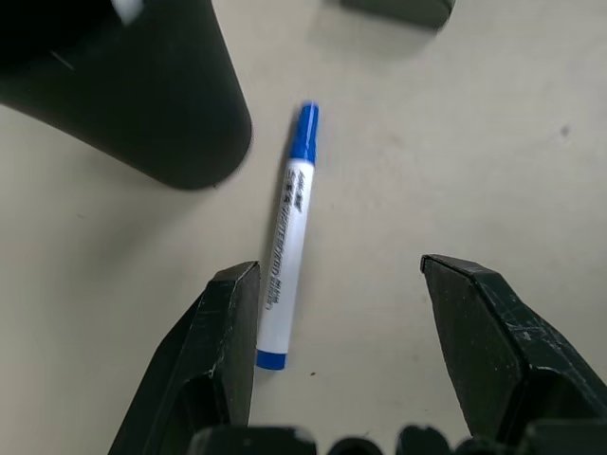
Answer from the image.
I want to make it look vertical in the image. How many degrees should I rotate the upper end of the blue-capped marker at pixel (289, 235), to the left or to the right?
Turn it 8 degrees to the left
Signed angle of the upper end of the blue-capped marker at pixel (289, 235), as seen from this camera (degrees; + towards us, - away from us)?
-2
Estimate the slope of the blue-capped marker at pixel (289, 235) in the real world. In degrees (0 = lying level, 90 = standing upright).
4 degrees
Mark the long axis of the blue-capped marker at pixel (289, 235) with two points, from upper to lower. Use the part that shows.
(309, 102) and (270, 370)
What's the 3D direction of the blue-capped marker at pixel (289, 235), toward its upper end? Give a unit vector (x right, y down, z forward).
x=0.14, y=-0.99, z=0.06
